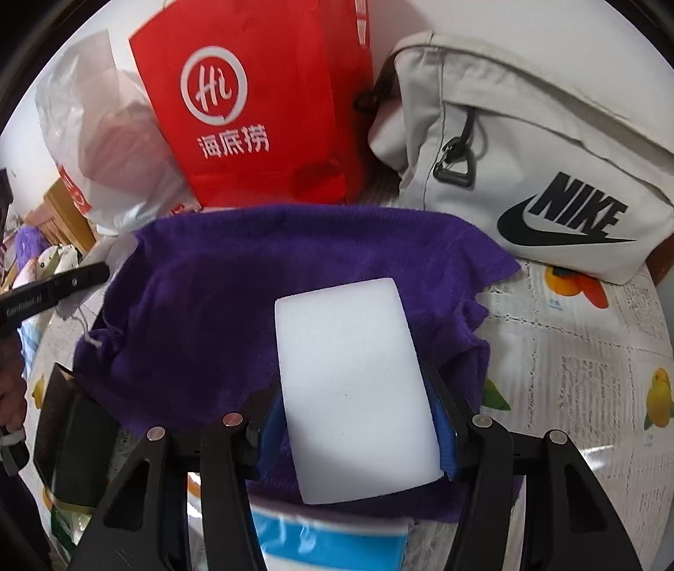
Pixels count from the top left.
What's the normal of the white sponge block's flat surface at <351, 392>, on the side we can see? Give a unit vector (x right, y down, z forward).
[-0.06, -0.58, -0.81]
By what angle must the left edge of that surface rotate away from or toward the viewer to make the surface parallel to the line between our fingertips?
0 deg.
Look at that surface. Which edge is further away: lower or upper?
The upper edge.
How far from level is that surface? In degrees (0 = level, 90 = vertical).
3 deg.
